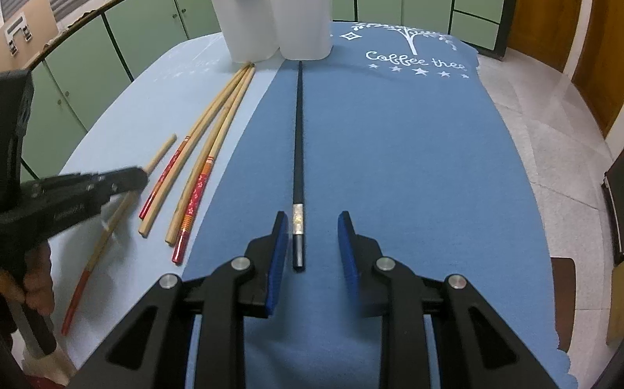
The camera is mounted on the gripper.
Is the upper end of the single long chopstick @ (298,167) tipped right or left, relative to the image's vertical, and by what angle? 0 degrees
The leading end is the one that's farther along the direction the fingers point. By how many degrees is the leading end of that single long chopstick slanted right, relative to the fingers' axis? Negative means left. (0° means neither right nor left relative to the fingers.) -2
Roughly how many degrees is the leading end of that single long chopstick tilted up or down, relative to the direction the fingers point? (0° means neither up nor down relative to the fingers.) up by 34 degrees
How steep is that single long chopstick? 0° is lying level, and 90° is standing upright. 1 degree
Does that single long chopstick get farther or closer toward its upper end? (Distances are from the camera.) farther
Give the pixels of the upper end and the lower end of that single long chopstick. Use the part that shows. (300,62) and (299,272)
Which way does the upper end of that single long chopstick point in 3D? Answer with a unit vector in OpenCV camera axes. [-0.03, -0.84, 0.55]
